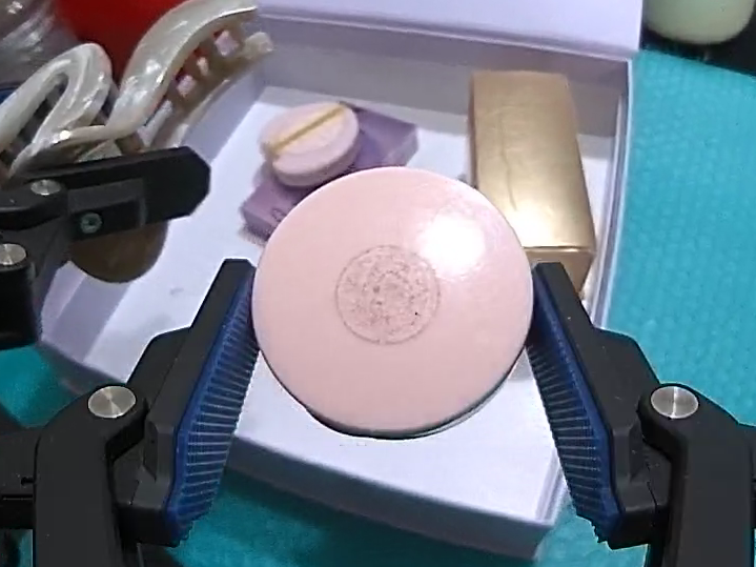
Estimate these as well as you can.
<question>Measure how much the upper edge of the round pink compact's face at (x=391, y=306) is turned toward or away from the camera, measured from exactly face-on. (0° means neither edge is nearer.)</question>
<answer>away by 15 deg</answer>
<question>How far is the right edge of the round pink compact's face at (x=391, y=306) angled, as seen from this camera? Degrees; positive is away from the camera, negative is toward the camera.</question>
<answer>-5</answer>
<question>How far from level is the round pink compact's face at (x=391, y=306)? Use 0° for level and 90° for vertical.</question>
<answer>14 deg</answer>
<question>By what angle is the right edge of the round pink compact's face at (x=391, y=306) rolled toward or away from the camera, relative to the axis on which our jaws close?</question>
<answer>toward by 5 deg</answer>
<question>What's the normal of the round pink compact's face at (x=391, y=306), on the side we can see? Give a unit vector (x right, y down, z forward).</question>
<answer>[-0.10, -0.29, -0.95]</answer>
